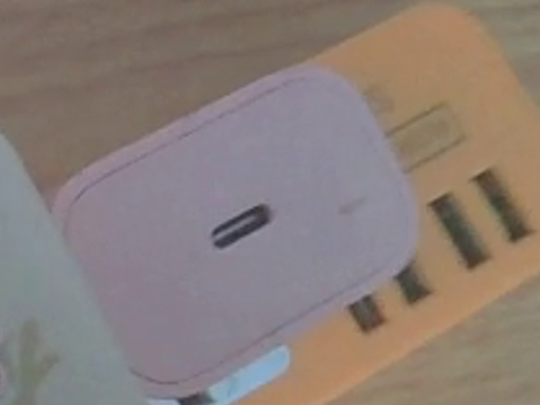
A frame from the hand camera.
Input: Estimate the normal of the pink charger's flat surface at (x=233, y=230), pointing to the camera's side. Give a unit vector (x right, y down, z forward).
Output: [0.40, -0.17, -0.90]
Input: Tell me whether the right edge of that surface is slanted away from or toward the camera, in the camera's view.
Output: Away
